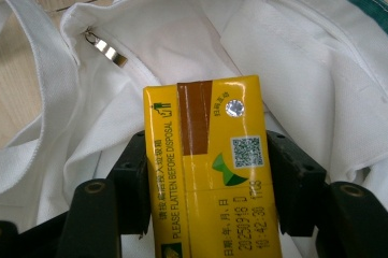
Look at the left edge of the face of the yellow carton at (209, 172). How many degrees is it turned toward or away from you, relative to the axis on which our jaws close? Away from me by 1°
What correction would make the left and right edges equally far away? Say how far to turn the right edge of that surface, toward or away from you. Turn it toward me by 5°
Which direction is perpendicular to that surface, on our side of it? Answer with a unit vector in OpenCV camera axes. (0.03, -0.14, -0.99)
